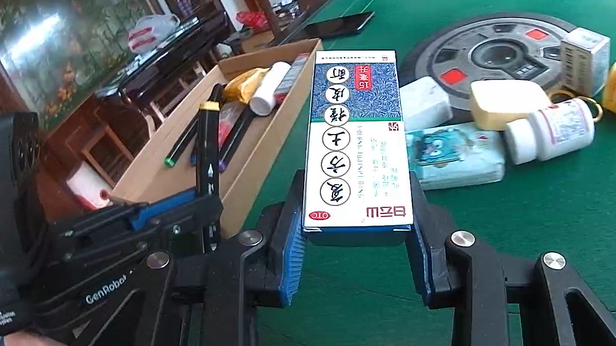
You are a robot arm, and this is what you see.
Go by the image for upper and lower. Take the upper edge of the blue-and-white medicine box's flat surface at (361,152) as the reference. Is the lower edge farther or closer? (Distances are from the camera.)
Closer.
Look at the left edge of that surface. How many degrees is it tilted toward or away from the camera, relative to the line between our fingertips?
3 deg away.
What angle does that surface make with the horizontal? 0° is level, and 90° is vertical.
27 deg.
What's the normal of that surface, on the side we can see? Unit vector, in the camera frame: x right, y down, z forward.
[-0.17, -0.37, -0.91]
